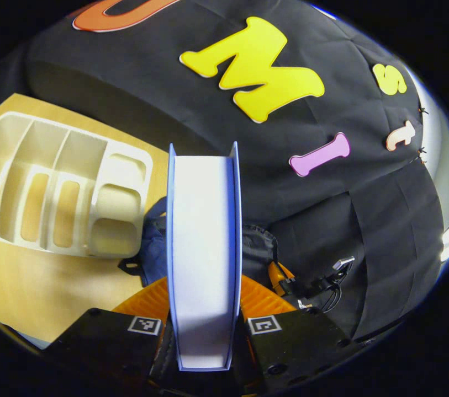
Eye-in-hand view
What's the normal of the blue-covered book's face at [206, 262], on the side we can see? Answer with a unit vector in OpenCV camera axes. x=0.16, y=-0.19, z=-0.97
